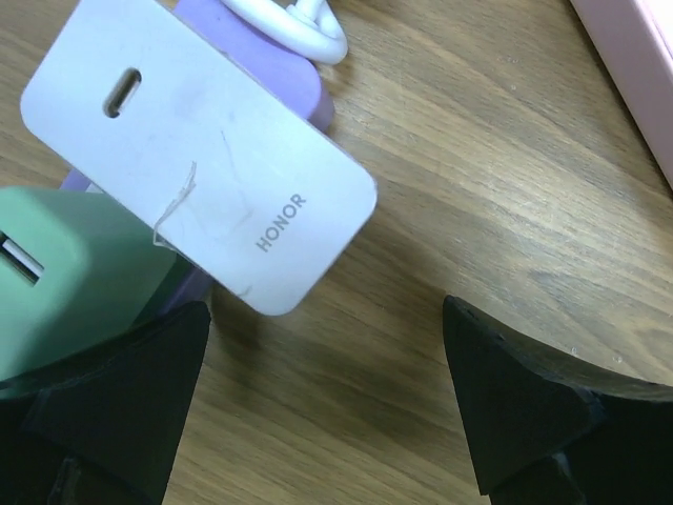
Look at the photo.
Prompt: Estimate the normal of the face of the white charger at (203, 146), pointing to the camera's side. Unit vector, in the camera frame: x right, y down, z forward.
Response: (-0.01, 0.15, -0.99)

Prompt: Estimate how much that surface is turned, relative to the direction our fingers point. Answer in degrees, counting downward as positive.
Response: -41

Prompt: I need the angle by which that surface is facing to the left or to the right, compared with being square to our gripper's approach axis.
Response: 0 degrees

